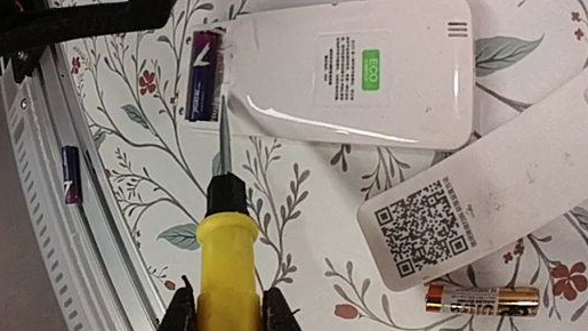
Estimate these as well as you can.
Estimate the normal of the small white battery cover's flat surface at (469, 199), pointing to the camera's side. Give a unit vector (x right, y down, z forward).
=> x=-0.47, y=0.02, z=-0.88
